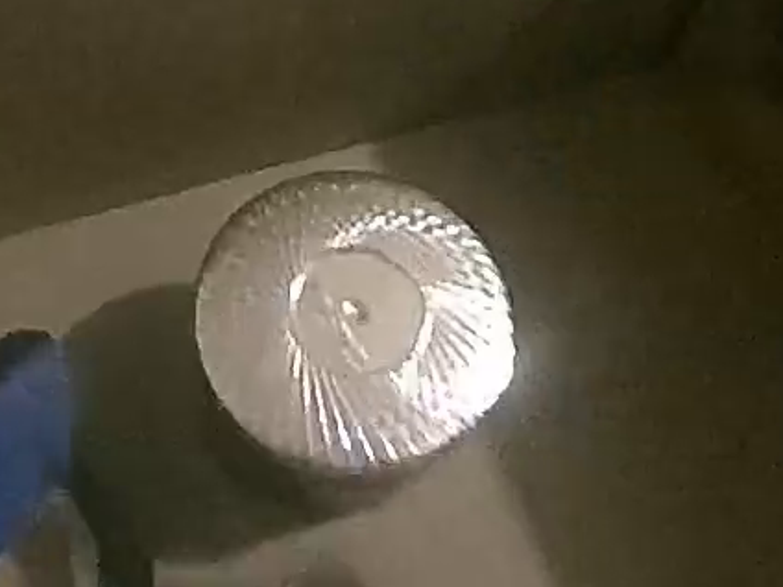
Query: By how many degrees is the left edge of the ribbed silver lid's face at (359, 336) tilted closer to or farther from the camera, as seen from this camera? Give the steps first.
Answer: Normal (right, down, forward): (0.19, -0.28, -0.94)
Result: 10 degrees closer
